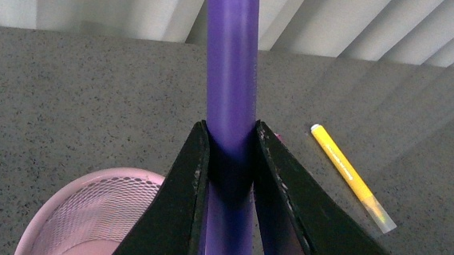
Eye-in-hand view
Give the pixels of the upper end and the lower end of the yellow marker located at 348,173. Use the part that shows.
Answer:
313,125 and 390,230
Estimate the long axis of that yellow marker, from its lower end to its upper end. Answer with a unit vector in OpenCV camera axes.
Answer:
(-0.42, -0.80, 0.44)
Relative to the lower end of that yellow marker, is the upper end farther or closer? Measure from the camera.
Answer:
Farther
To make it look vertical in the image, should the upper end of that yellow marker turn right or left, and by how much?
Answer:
Turn it 36 degrees right
